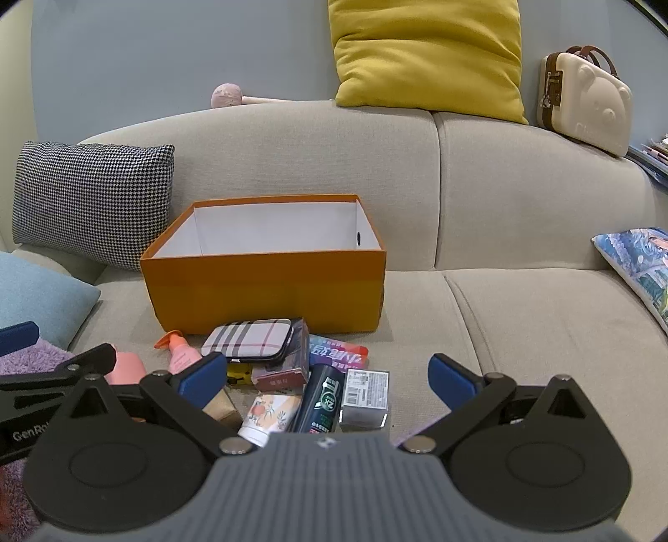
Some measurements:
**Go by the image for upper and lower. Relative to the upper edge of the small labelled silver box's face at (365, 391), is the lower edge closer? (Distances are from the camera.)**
yes

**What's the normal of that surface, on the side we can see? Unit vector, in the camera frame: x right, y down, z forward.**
x=-0.01, y=-0.78, z=-0.62

